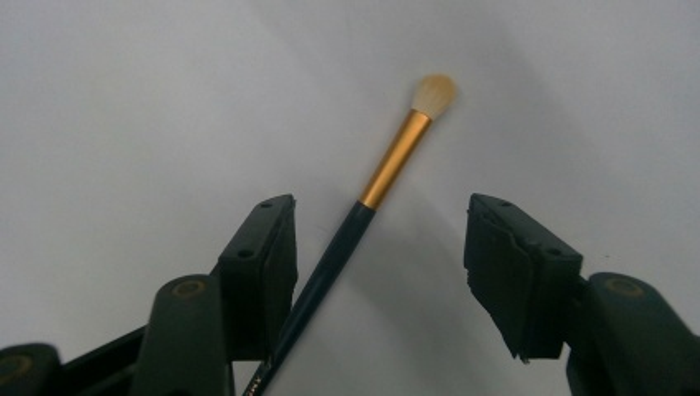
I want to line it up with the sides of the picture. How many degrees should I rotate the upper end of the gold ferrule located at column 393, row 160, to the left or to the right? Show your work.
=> Ends: upper column 422, row 113; lower column 366, row 206
Result: turn it to the left by 31 degrees
